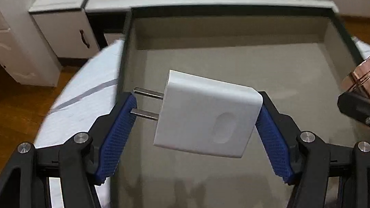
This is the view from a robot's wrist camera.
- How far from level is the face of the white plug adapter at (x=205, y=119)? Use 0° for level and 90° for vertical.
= 44°.
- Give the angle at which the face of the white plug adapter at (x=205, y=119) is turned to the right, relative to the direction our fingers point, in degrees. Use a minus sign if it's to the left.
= -3
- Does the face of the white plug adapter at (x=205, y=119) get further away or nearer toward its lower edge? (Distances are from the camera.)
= Further away.
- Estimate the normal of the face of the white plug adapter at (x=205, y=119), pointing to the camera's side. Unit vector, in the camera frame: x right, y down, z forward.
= x=-0.07, y=0.34, z=-0.94
